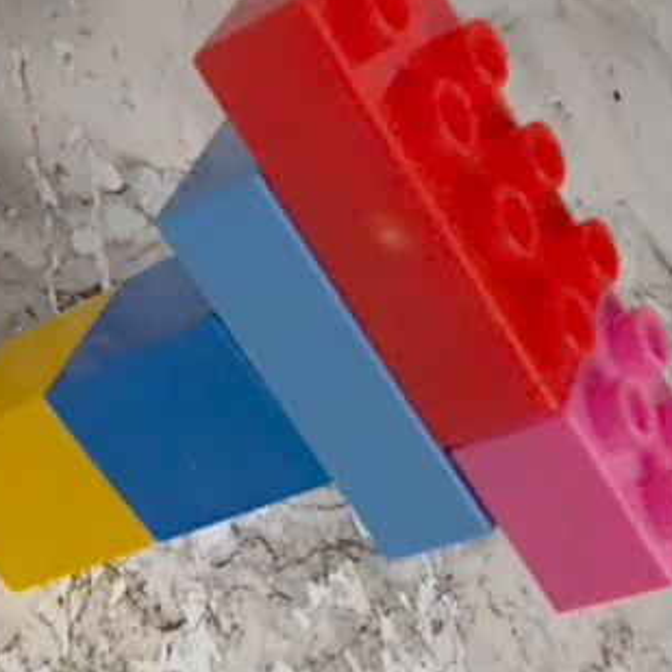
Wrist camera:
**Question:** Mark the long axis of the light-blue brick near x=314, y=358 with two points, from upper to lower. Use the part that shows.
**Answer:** x=180, y=160 and x=451, y=560

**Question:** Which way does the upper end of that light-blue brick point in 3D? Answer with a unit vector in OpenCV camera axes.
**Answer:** [-0.53, -0.75, -0.38]

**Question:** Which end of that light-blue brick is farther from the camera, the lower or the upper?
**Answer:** Lower

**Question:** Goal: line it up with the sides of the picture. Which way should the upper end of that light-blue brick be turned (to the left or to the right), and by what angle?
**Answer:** Turn it 34° right

